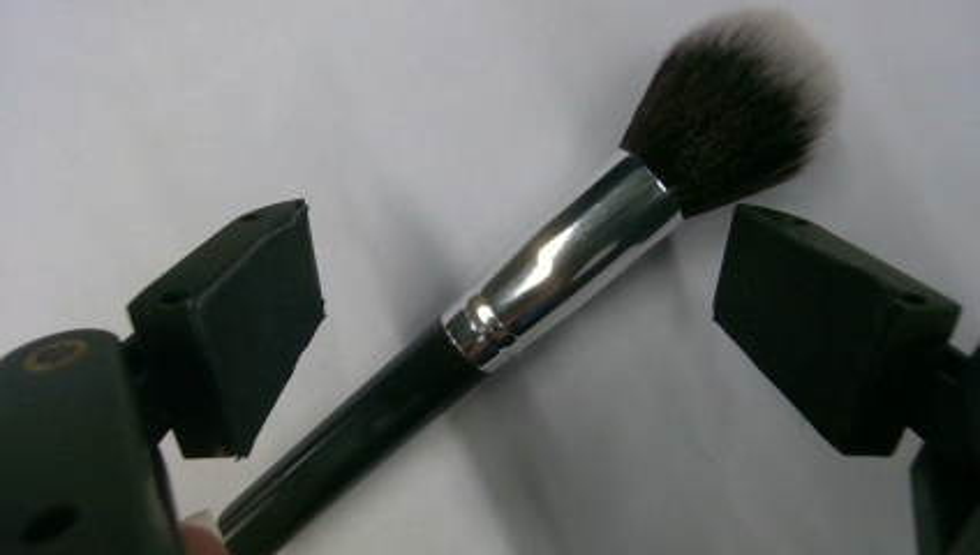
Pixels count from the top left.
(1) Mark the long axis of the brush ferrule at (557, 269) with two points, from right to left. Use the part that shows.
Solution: (659, 183) and (461, 351)
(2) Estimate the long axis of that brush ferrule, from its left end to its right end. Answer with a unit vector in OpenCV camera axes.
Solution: (0.74, -0.64, -0.19)
